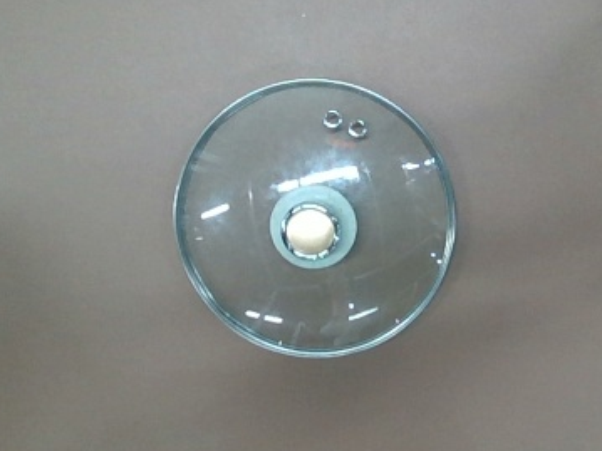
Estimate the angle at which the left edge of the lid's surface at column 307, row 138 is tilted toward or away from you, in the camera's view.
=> 4 degrees away.
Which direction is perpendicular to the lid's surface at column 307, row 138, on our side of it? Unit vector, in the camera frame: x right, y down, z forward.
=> [-0.08, 0.14, -0.99]
